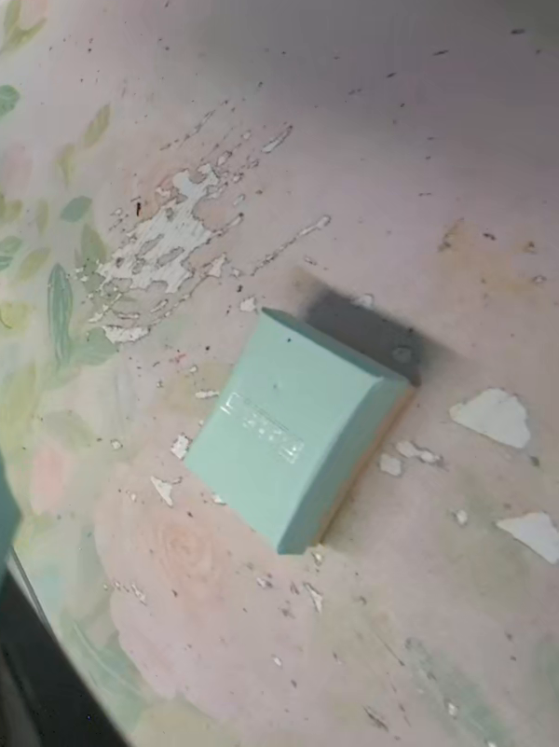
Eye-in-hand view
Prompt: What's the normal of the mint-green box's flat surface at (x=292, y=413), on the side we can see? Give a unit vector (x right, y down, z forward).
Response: x=-0.53, y=-0.05, z=-0.85

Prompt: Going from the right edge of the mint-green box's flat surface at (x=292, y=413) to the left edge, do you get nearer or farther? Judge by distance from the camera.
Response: Farther

